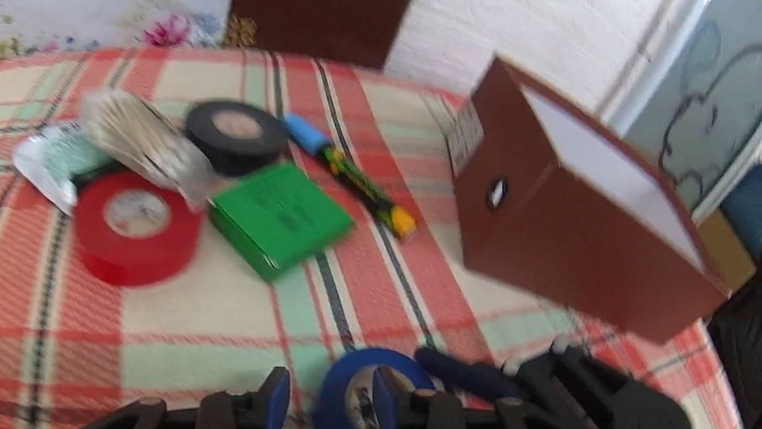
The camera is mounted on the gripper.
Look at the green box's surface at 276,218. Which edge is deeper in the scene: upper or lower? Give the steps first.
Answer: Normal (right, down, forward): x=0.38, y=-0.66, z=-0.64
Result: Upper.
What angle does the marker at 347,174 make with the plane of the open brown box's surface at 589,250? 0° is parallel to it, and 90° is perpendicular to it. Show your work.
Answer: Ends: right 409,234; left 283,116
Axis, left to right (right, down, forward): x=0.67, y=0.67, z=-0.31
Other normal: x=-0.08, y=0.68, z=-0.73
Result: 39°.
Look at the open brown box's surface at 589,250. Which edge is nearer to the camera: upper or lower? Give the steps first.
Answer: Normal (right, down, forward): x=-0.08, y=0.68, z=-0.73
Result: Upper.
